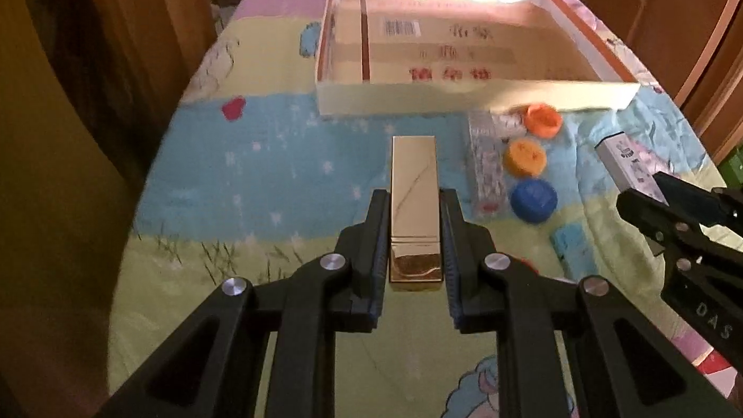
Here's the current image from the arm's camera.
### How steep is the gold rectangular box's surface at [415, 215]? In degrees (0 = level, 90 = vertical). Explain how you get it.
Normal (right, down, forward): (-0.13, -0.35, -0.93)
Up: (0.01, -0.47, -0.88)
Result: 11°.

